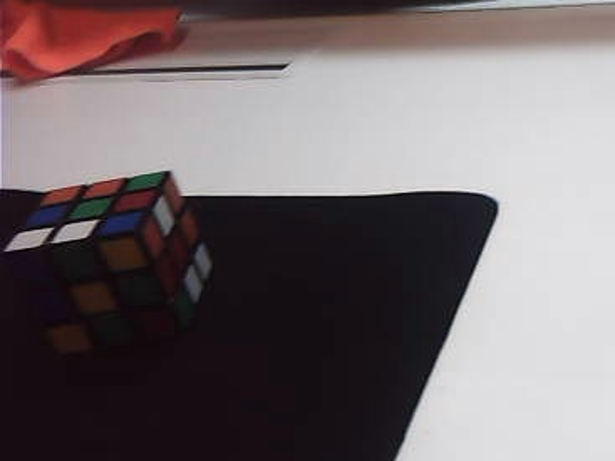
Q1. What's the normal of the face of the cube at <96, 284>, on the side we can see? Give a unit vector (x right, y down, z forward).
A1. (-0.09, 0.51, -0.85)

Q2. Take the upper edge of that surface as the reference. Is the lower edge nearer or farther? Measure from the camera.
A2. Farther

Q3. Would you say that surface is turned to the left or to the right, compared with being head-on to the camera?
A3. To the left

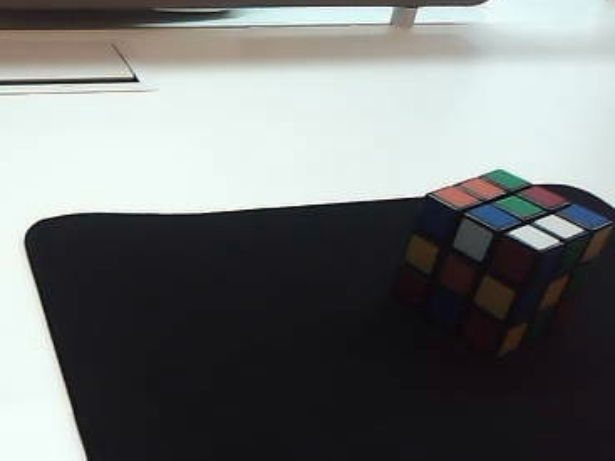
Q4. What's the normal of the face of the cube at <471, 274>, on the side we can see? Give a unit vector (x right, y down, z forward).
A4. (-0.67, 0.23, -0.70)

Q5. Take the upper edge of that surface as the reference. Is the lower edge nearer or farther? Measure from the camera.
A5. Farther

